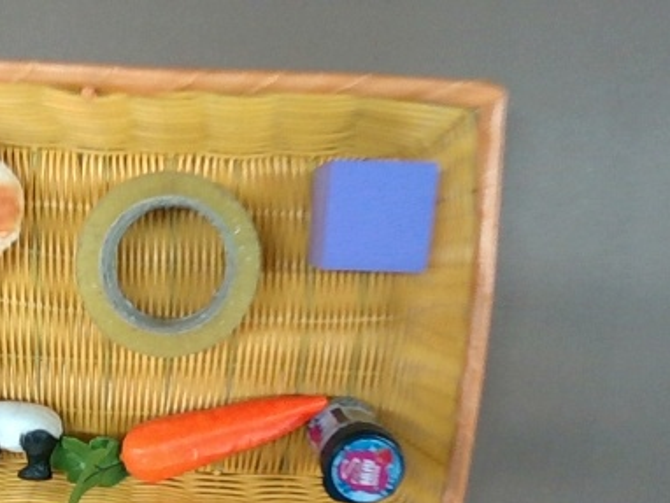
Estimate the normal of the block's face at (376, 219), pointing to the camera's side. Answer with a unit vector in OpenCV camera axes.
(0.16, 0.02, -0.99)

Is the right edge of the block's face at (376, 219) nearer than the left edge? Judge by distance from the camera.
no

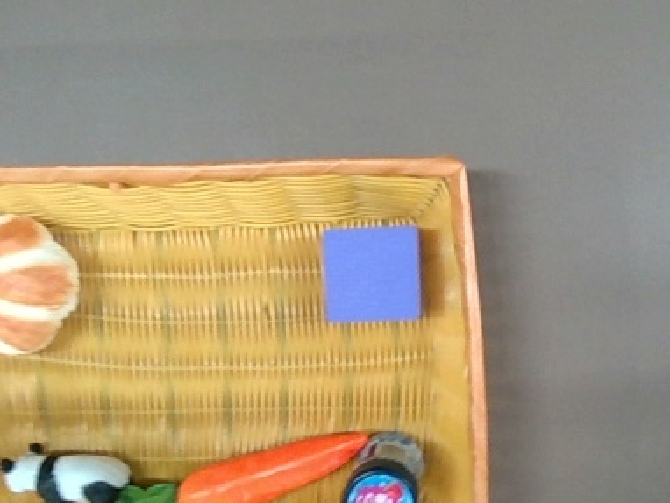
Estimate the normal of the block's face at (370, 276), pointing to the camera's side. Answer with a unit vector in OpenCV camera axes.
(-0.18, 0.00, -0.98)

